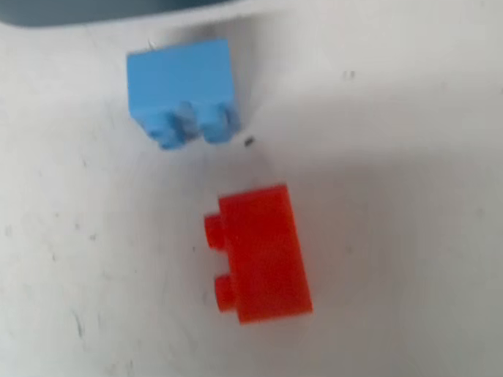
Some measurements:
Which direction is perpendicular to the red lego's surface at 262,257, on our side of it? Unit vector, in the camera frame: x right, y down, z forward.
x=-0.09, y=-0.13, z=-0.99
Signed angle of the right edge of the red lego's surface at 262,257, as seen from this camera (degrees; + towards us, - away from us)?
4
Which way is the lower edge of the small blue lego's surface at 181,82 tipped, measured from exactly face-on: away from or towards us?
towards
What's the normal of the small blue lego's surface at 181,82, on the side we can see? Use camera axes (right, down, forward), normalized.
x=-0.07, y=-0.13, z=-0.99
